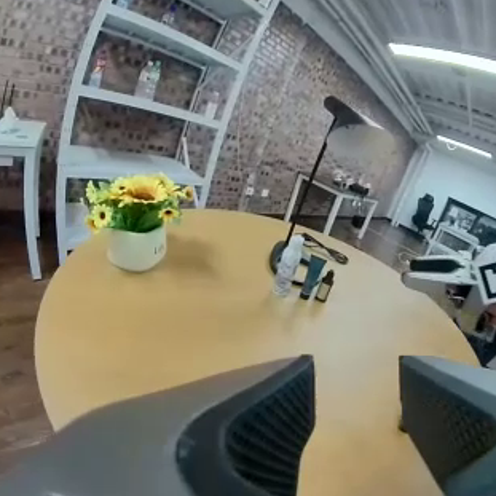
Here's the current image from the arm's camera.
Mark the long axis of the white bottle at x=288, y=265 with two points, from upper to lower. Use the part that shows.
x=299, y=235 and x=277, y=295

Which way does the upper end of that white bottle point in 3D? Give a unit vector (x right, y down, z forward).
x=0.27, y=-0.89, z=-0.36

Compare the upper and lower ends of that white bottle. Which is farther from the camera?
The lower end.

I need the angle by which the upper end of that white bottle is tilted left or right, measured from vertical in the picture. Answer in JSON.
{"direction": "right", "degrees": 20}

